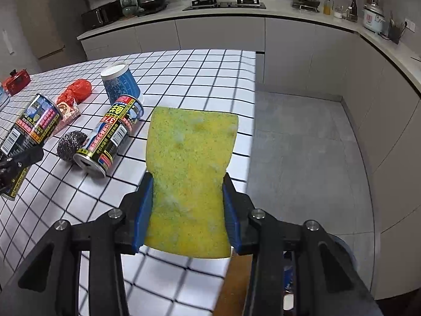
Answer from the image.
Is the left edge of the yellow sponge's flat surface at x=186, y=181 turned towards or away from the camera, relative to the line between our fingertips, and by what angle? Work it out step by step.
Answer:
Normal (right, down, forward): x=-0.01, y=-0.31, z=-0.95
Line between the fingertips: x=0.99, y=-0.01, z=0.14
Result: 8 degrees away from the camera.
